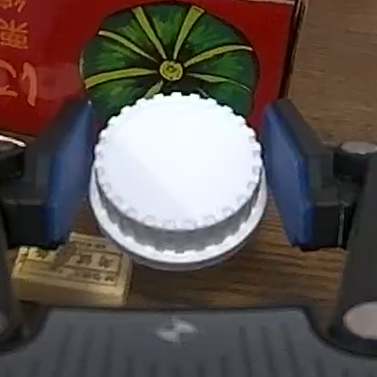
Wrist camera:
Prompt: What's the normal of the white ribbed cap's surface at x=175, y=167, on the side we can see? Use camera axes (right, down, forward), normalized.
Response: x=-0.05, y=-0.55, z=-0.83

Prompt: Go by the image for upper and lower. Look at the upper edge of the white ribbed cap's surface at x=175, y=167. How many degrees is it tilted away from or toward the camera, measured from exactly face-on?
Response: 35° away.

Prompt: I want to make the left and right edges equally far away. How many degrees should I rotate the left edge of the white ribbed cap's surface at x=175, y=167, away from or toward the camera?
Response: Turn it 5° toward the camera.

